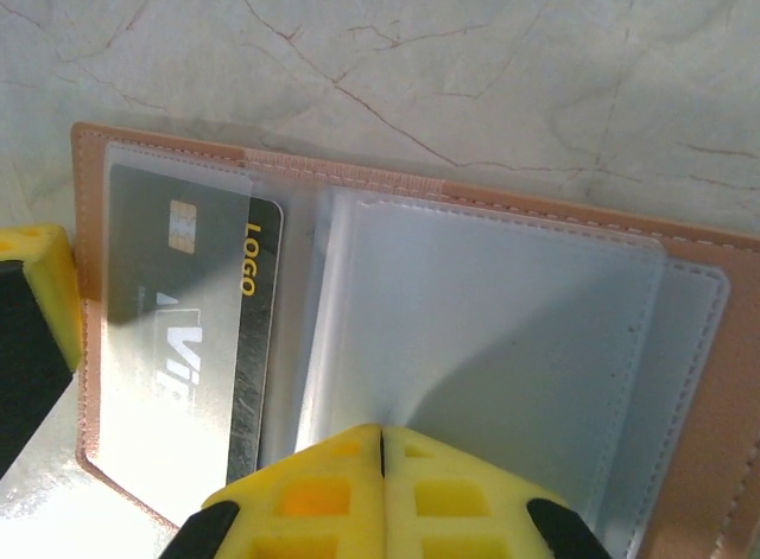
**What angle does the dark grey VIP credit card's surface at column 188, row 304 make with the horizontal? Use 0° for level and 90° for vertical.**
0°

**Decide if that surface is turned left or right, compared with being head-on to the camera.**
Left

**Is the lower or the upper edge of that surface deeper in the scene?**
The lower edge

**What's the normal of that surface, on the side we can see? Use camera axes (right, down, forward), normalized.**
(-0.41, 0.15, -0.90)

